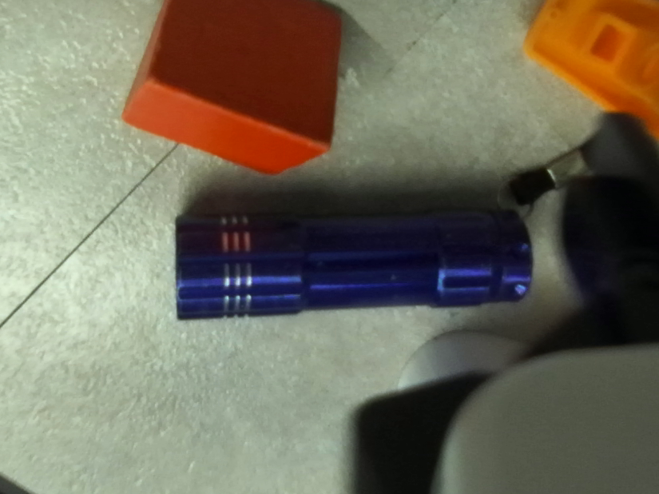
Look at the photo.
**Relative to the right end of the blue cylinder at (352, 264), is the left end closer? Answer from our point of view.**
Yes.

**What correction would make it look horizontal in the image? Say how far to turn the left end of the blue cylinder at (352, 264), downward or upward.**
Turn it 2 degrees upward.

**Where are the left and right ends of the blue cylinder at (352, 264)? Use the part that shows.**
(175, 271) and (531, 256)

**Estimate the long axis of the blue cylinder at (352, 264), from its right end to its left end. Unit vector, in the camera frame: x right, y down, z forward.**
(-0.98, 0.04, -0.20)

